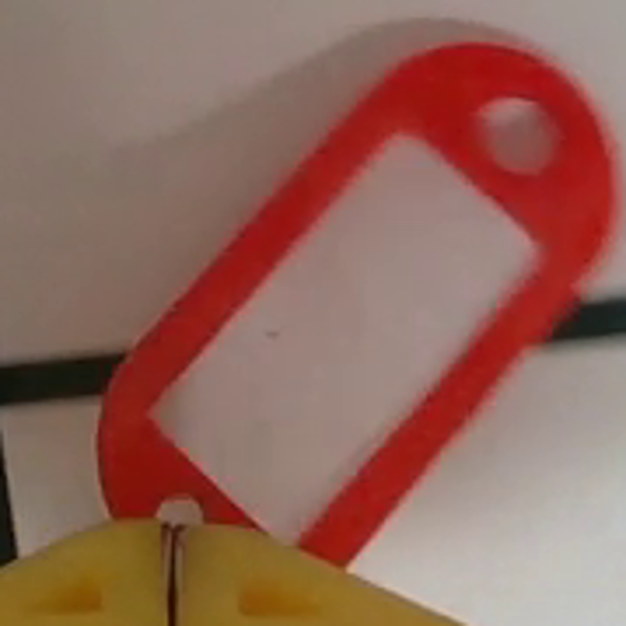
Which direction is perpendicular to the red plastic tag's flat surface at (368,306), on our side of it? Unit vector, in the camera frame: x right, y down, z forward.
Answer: [0.00, 0.21, -0.98]
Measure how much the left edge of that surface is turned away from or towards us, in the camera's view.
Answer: 3° towards.
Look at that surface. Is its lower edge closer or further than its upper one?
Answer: Further.
